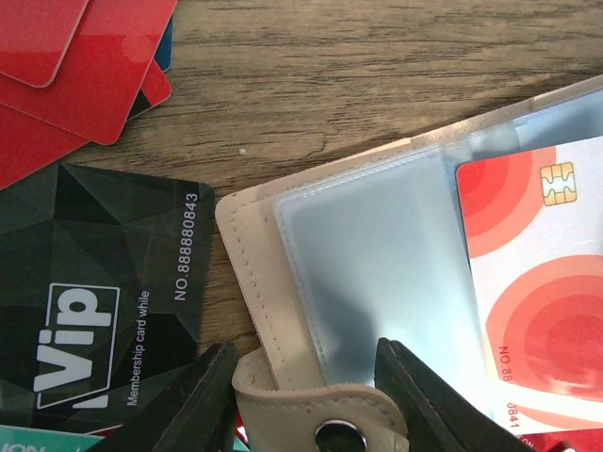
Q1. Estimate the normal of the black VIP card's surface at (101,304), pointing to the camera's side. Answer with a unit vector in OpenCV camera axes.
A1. x=0.27, y=0.05, z=-0.96

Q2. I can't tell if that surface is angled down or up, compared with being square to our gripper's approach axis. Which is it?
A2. Up

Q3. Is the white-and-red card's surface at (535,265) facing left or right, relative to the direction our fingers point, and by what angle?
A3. 2° left

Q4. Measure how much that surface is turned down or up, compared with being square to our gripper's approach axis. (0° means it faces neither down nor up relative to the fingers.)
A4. 19° up

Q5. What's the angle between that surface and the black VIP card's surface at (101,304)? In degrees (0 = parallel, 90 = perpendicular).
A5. 19°

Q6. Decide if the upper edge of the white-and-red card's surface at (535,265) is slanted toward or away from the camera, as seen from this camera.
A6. Toward the camera

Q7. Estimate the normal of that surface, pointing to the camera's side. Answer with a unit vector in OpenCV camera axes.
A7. x=-0.06, y=0.10, z=-0.99

